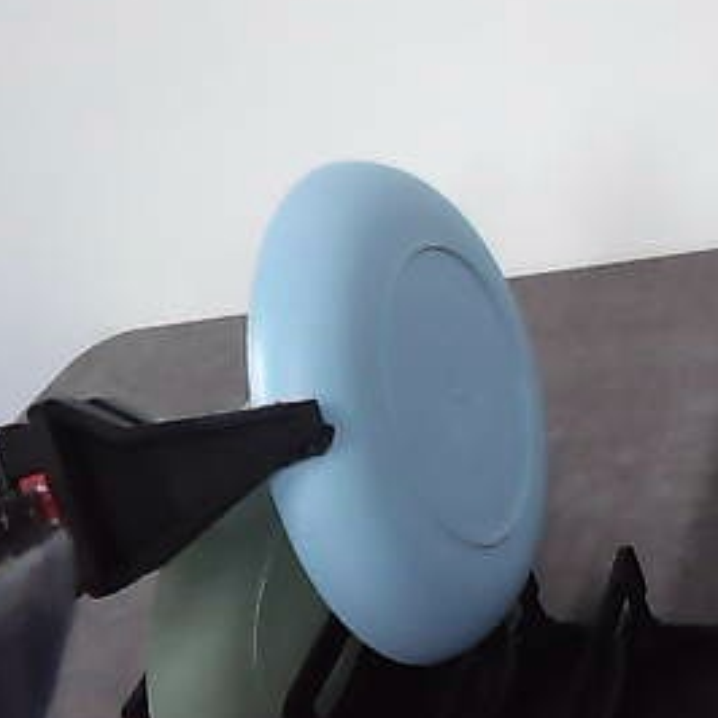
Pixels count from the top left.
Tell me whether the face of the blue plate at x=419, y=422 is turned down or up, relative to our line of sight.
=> Up
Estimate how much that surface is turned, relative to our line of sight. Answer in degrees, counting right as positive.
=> 59
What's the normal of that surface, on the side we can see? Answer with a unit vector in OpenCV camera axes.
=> (0.82, -0.19, -0.54)
